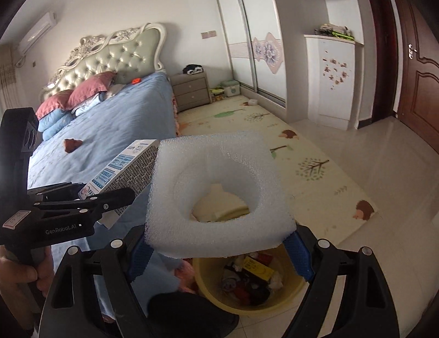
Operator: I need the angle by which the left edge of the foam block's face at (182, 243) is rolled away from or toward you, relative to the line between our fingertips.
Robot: 3 deg away
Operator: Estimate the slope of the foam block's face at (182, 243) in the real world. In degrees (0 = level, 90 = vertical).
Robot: 11 deg
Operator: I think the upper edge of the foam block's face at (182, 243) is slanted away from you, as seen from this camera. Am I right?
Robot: Yes
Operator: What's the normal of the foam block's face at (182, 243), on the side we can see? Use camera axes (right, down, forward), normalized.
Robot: x=-0.05, y=-0.64, z=-0.77
